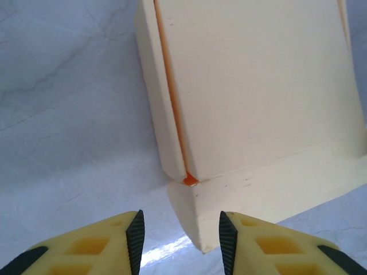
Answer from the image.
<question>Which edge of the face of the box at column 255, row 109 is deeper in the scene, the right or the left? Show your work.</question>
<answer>Normal (right, down, forward): (0.35, -0.03, -0.94)
Result: right</answer>
